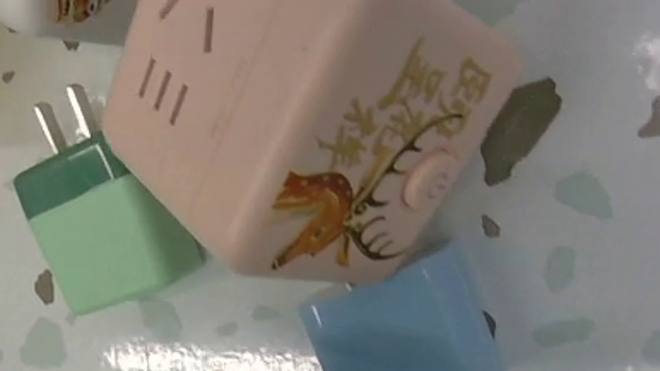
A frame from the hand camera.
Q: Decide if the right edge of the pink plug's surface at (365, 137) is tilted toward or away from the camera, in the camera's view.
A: away
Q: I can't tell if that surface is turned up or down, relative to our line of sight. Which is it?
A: down
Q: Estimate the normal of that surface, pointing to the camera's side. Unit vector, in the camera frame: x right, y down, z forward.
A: x=0.58, y=0.47, z=-0.67
